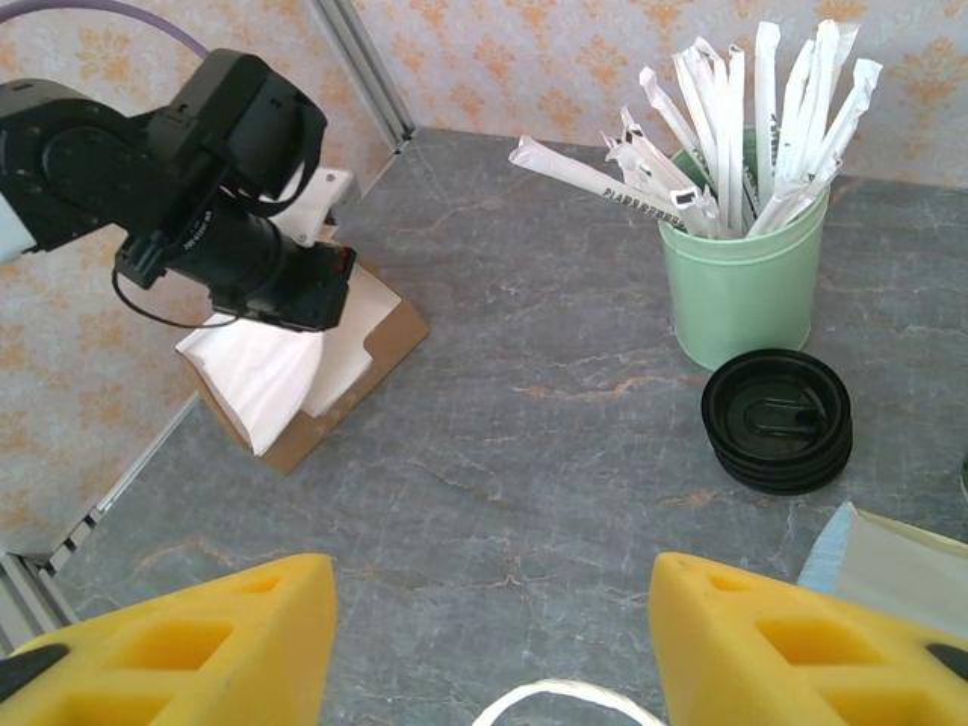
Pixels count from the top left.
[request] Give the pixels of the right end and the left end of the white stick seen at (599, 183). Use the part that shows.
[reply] (686, 221) and (513, 146)
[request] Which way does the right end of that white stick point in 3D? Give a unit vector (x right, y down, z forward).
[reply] (0.78, 0.09, 0.62)
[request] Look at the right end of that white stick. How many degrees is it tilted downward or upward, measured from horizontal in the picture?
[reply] down by 23 degrees
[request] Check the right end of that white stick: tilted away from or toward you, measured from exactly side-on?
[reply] away
